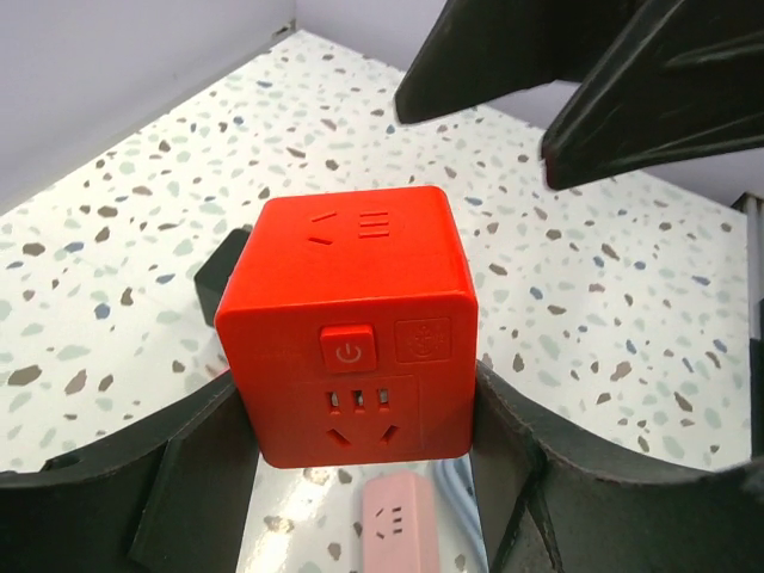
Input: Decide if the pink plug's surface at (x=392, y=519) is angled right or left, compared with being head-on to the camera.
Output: Left
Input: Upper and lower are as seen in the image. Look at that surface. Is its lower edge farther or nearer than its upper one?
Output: Nearer
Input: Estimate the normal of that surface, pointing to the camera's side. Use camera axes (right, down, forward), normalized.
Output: (-0.62, -0.46, -0.63)
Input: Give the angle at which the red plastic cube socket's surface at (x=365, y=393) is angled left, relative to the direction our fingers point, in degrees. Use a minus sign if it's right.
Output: -1
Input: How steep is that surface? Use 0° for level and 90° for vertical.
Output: 70°
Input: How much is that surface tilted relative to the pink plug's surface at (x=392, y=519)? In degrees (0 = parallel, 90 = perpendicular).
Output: 74°
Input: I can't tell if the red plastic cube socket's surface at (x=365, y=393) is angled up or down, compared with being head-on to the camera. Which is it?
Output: Down
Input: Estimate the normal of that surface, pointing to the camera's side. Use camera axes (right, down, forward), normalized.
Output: (0.01, 0.54, -0.84)
